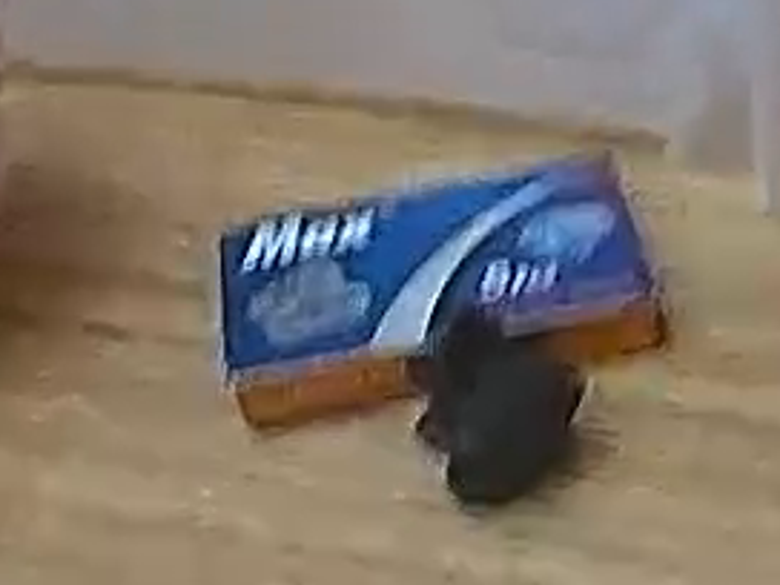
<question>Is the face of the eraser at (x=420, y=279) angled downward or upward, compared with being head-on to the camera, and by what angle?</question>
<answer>up by 45 deg</answer>
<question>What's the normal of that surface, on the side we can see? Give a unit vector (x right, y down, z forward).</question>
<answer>[-0.17, -0.70, -0.70]</answer>
